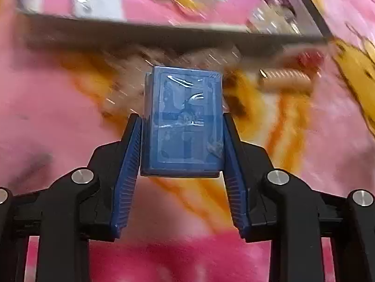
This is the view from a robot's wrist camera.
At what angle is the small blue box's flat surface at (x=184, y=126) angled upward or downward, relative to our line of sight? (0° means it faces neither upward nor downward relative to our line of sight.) Upward by 15°.
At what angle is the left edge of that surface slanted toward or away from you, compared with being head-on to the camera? Toward me by 5°.
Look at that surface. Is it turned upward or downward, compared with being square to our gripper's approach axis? Upward.
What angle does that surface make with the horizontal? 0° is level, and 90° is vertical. 18°.
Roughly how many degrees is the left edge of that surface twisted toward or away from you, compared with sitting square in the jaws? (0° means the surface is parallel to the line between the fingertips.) Toward me by 3°.
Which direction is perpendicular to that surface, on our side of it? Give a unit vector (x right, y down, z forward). [0.10, -0.20, -0.97]
